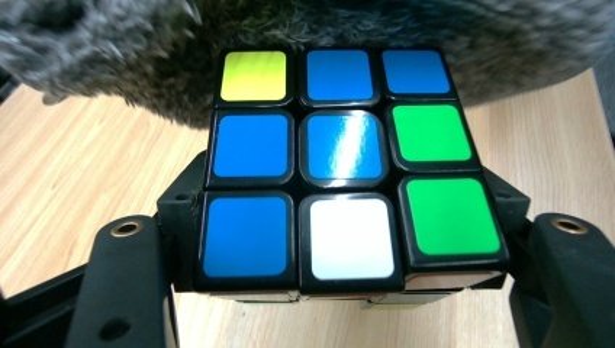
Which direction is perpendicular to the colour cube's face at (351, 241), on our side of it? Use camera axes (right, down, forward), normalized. (-0.02, -0.40, -0.92)
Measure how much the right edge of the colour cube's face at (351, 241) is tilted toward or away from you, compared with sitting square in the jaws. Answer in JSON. {"direction": "toward", "degrees": 1}
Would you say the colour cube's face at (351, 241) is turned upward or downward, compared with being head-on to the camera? up
